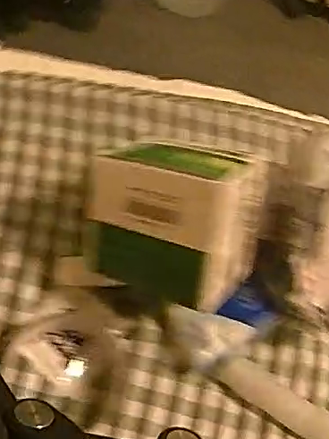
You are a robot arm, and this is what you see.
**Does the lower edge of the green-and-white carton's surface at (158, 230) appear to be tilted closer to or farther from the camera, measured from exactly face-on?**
Farther

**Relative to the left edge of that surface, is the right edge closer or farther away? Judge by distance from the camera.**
Closer

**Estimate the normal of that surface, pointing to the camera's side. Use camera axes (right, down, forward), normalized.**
(-0.43, 0.26, -0.86)

